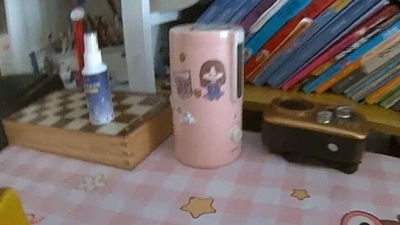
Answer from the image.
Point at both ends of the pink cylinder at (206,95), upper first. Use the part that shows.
(207,24) and (206,168)

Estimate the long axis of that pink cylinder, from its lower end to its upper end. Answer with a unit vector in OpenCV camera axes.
(-0.01, -0.93, -0.36)

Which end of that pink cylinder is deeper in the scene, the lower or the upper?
Lower

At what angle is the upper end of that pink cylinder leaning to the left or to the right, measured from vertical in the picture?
Right by 1°

